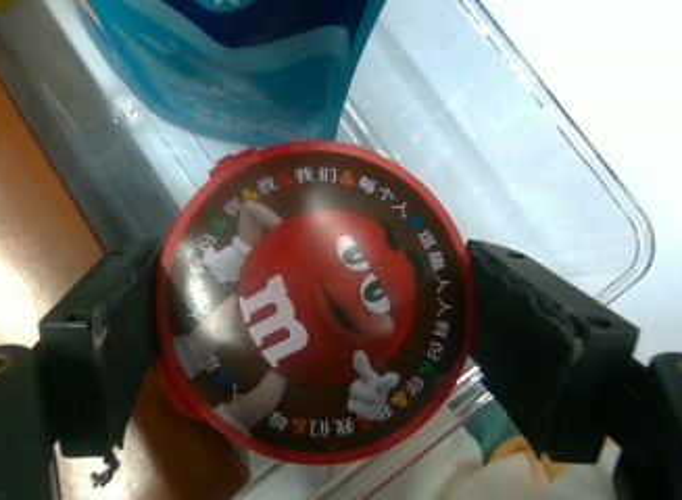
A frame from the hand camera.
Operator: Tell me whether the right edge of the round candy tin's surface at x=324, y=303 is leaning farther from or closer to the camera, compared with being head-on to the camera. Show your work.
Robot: Normal (right, down, forward): (0.20, -0.08, -0.98)
Result: farther
